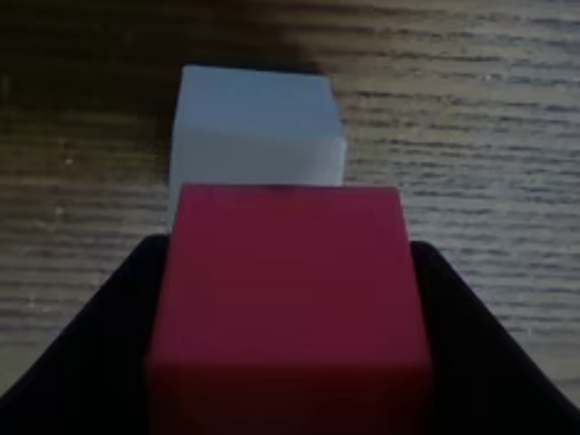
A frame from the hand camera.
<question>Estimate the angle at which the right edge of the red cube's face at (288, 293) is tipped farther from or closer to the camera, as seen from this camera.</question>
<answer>Farther from the camera by 5°.</answer>
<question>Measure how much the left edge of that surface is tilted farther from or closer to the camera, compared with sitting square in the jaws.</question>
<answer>Closer to the camera by 4°.</answer>
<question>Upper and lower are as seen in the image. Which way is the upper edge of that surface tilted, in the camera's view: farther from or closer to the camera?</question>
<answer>Farther from the camera.</answer>
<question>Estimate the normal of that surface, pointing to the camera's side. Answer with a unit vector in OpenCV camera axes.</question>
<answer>(0.07, -0.76, -0.64)</answer>
